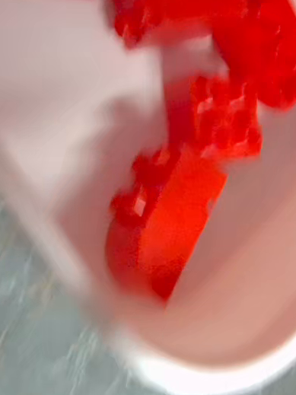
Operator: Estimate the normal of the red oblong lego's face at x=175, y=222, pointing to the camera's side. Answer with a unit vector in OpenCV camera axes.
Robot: (0.39, -0.05, -0.92)
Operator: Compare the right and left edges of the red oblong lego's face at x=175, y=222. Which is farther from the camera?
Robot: right
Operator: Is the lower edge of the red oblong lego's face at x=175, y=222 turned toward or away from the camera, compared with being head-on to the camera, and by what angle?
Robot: toward by 1 deg
